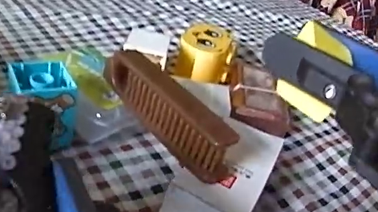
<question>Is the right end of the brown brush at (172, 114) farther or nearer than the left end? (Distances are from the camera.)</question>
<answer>nearer</answer>
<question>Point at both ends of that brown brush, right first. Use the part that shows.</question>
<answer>(229, 173) and (111, 55)</answer>
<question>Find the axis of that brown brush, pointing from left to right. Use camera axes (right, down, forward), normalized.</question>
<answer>[0.62, 0.56, -0.55]</answer>
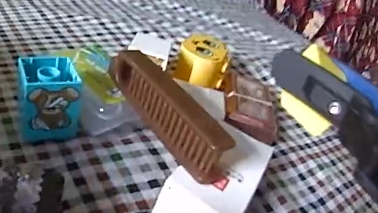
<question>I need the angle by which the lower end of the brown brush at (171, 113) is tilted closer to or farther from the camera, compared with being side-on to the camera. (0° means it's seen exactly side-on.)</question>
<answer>closer by 37°</answer>
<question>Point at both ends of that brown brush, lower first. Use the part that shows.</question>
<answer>(223, 174) and (115, 56)</answer>
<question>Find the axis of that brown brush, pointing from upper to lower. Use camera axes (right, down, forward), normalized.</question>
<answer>[0.60, 0.58, -0.55]</answer>
